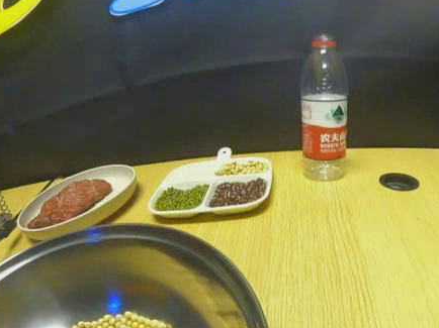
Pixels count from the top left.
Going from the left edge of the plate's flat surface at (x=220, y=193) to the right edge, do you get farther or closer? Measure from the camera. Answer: closer
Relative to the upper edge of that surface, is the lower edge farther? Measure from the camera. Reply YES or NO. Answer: NO
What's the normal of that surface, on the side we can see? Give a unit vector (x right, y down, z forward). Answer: (-0.19, -0.89, -0.41)
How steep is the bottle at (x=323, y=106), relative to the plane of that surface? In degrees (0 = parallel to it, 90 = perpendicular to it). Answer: 76°
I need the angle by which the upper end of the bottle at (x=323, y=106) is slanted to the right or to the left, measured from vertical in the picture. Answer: 0°
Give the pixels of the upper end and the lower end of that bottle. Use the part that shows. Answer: (x=323, y=34) and (x=322, y=180)
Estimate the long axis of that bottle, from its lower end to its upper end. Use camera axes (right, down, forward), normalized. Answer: (-0.09, -0.97, -0.20)
